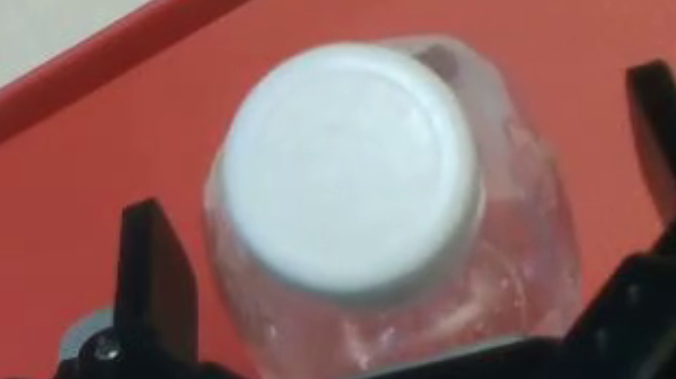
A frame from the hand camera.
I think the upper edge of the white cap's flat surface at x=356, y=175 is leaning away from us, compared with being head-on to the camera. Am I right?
Yes

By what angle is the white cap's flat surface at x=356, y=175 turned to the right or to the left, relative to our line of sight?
7 degrees left

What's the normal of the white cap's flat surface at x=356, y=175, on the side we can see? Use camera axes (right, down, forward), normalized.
[-0.14, -0.15, -0.98]

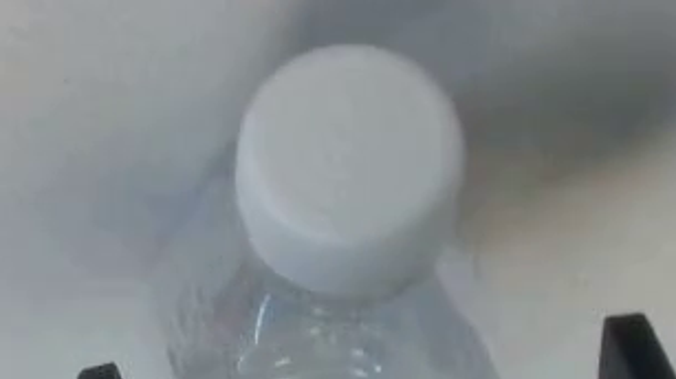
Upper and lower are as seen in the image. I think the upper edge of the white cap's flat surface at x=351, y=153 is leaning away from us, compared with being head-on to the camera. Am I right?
Yes

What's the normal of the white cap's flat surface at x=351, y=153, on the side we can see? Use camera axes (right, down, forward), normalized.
[0.00, -0.30, -0.95]

